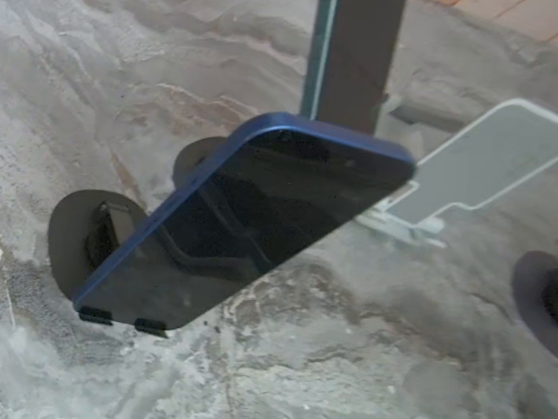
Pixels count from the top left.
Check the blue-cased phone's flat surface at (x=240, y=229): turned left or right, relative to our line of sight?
right
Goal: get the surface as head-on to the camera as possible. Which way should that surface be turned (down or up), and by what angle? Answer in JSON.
{"turn": "up", "degrees": 57}
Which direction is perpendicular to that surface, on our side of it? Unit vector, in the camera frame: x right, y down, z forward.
(0.26, 0.80, -0.54)
